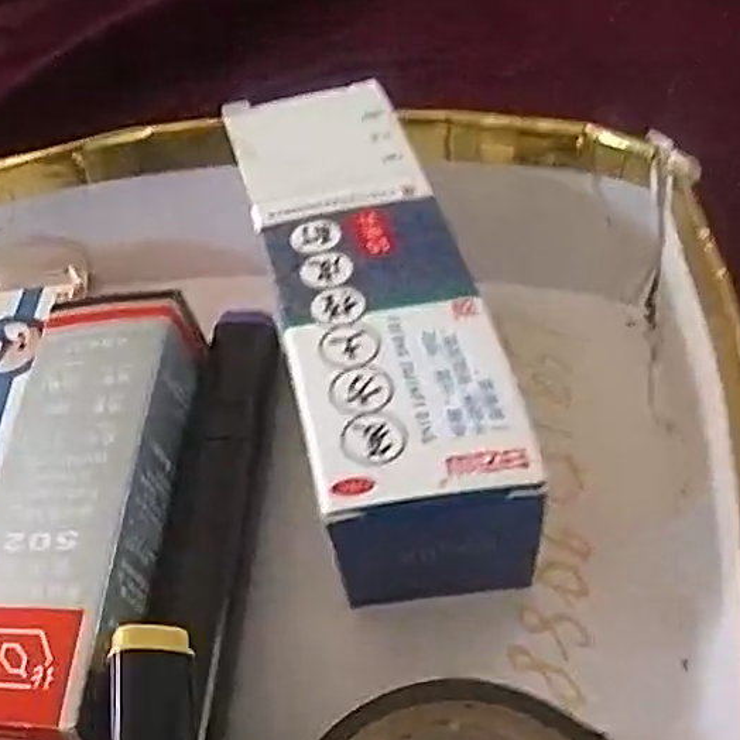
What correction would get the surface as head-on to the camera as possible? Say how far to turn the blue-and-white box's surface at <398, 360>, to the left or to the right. turn it 9 deg right
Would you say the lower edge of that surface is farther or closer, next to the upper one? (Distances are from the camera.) closer
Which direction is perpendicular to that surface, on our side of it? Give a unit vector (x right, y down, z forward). x=-0.14, y=-0.65, z=-0.75
